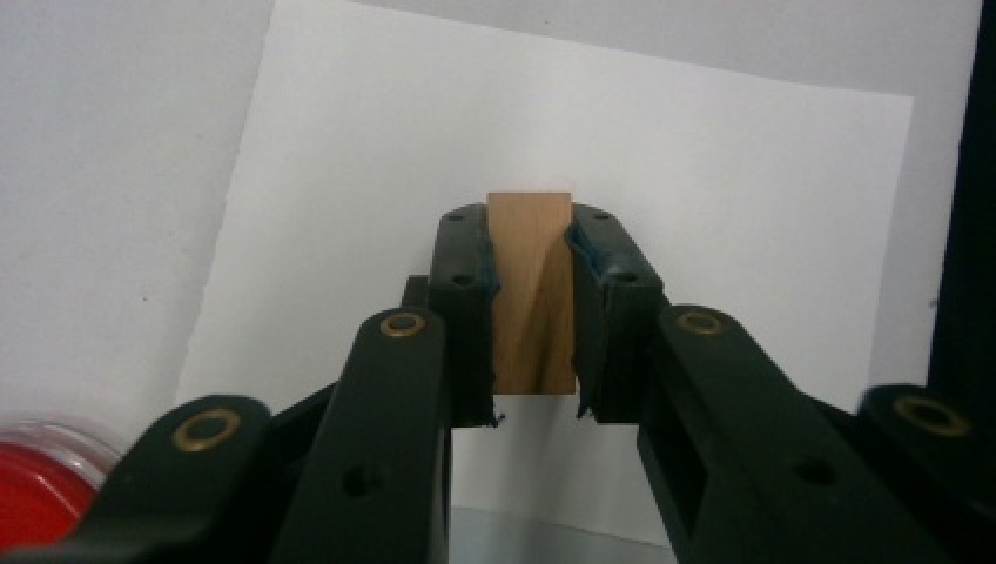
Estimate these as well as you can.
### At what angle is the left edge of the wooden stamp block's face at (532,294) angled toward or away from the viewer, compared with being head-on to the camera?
4 degrees toward the viewer

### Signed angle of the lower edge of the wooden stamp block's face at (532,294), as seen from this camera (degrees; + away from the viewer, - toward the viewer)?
3

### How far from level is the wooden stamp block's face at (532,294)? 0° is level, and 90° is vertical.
7 degrees

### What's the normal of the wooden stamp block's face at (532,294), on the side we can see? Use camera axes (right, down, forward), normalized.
(0.01, 0.03, -1.00)

